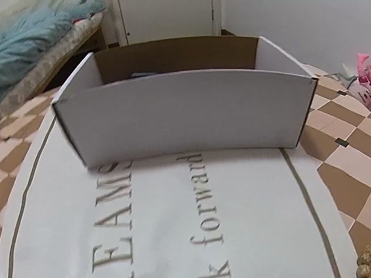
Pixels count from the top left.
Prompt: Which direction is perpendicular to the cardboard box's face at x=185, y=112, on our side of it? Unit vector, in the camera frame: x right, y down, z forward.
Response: (0.10, 0.61, -0.78)

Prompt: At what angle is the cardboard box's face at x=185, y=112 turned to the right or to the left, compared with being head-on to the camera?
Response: right by 7°

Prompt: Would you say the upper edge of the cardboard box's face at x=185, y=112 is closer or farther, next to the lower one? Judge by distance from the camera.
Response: closer

